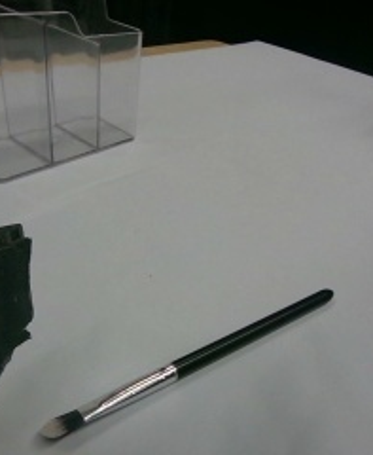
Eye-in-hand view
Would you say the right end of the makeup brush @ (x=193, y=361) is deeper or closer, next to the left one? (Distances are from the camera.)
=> Deeper.
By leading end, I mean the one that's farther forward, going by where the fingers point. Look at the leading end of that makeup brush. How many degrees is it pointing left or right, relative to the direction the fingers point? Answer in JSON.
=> {"direction": "right", "degrees": 55}
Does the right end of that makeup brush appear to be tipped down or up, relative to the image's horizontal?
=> Up.
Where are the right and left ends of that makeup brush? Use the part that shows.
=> (x=332, y=292) and (x=41, y=437)
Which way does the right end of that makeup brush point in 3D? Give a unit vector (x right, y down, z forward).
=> [0.83, -0.24, 0.50]
